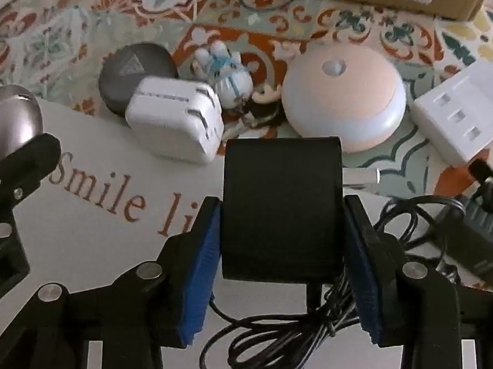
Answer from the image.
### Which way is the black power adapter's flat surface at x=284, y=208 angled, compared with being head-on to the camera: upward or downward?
up

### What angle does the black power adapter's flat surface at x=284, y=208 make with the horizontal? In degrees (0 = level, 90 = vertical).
5 degrees

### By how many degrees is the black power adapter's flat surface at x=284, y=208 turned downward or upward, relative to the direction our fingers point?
up by 42 degrees

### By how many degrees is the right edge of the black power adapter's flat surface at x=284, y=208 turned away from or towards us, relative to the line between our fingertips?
towards by 3 degrees

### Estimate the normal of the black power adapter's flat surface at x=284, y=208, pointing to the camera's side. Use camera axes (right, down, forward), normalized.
[-0.14, -0.27, -0.95]

